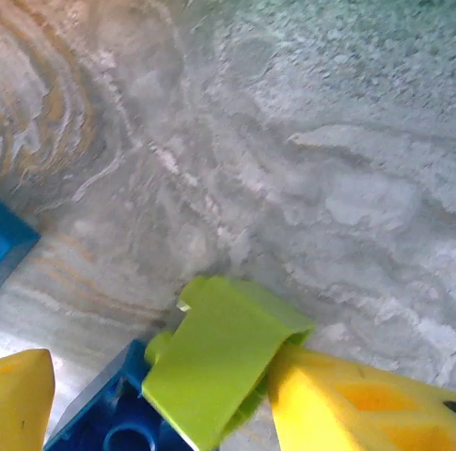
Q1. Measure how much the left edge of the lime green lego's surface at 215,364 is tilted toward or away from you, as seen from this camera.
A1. 7 degrees away

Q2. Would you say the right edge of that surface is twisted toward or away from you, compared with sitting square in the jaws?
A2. Toward

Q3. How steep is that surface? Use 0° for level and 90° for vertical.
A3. 20 degrees

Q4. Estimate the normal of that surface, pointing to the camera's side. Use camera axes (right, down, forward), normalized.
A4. [-0.09, -0.20, -0.97]

